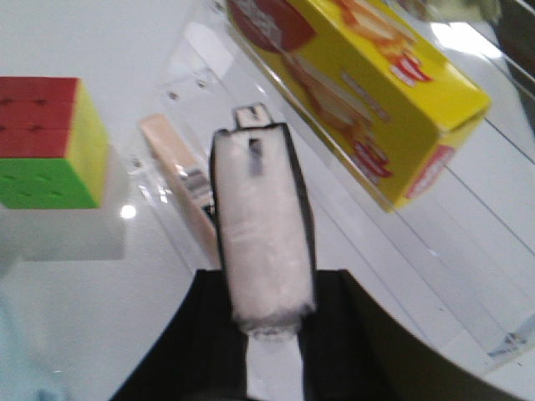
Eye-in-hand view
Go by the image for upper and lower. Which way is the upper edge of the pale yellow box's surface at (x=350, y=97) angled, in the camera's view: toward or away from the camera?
Toward the camera
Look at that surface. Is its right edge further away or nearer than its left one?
Nearer
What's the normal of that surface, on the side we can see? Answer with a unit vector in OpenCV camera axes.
(-0.81, 0.50, -0.32)
